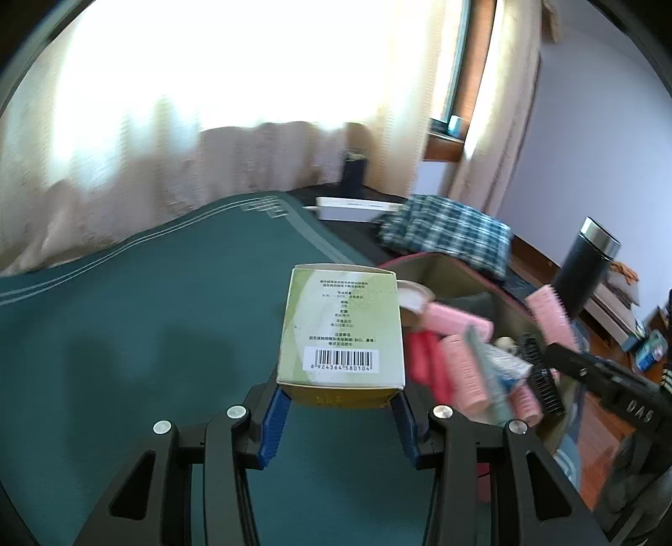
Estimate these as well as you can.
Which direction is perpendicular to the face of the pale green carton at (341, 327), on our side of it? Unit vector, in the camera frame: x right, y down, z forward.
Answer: x=0.06, y=-0.60, z=-0.80
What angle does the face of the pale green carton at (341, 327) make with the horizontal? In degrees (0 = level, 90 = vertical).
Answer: 14°.
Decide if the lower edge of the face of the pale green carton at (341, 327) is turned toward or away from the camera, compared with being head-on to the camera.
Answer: Toward.
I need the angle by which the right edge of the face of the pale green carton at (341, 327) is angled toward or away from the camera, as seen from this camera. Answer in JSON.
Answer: {"direction": "away", "degrees": 5}
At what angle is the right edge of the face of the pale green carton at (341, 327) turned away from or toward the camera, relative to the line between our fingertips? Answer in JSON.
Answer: {"direction": "away", "degrees": 3}
